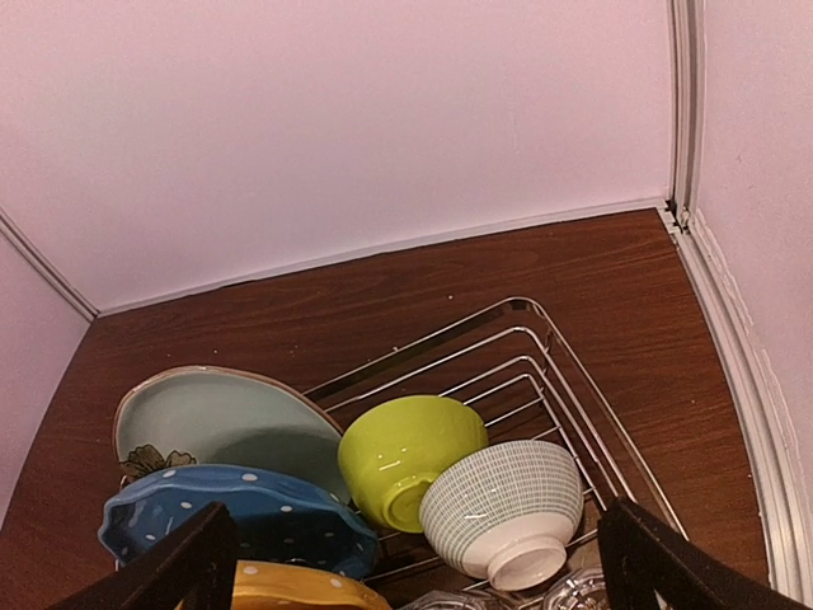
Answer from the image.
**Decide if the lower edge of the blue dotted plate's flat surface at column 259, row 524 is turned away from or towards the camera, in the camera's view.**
Away from the camera.

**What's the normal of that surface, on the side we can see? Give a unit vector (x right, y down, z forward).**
x=0.19, y=0.54, z=-0.82

